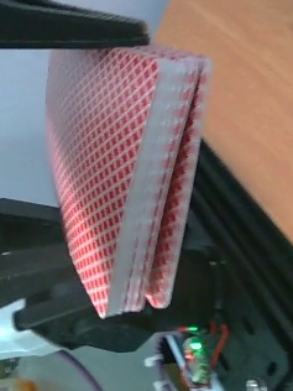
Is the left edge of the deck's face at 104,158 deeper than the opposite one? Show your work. Normal (right, down, forward): x=-0.88, y=-0.06, z=-0.47
Result: Yep
